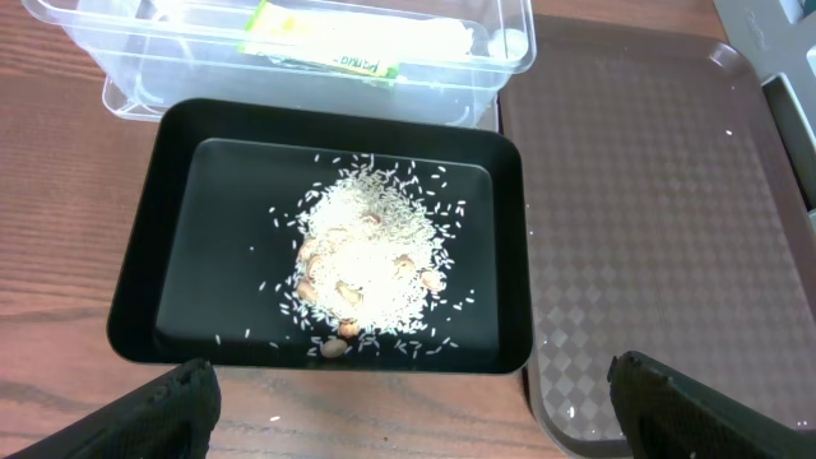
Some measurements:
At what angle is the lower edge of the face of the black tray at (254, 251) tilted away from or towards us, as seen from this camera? towards by 16 degrees
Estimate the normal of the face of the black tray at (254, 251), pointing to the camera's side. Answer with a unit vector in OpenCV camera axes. [0.15, -0.32, -0.93]
